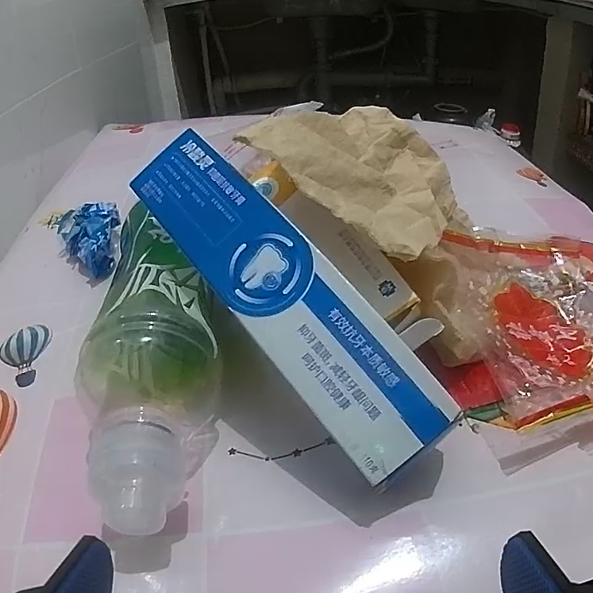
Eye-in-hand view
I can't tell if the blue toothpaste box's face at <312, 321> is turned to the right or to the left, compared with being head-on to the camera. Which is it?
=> left
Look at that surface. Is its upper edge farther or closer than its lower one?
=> farther
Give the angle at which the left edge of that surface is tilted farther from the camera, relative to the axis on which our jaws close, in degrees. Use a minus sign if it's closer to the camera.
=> 15
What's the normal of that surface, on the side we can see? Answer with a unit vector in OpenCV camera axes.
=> x=-0.27, y=-0.29, z=-0.92
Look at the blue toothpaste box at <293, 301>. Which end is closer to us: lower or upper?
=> lower
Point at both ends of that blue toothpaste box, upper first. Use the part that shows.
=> <162, 151> and <420, 456>
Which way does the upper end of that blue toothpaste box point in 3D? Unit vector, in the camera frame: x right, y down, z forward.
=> x=-0.59, y=-0.70, z=0.39
